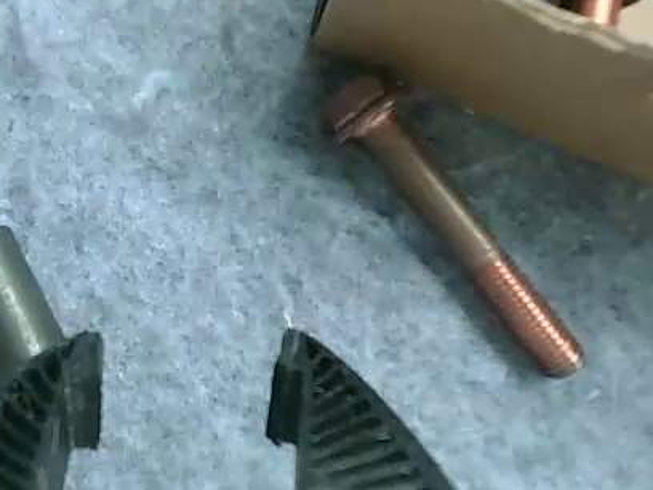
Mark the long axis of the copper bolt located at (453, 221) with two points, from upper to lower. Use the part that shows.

(344, 86) and (574, 372)

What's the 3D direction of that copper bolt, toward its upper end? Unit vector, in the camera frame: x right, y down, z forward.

(-0.60, -0.80, -0.06)

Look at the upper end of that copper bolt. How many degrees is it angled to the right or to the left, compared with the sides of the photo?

39° left

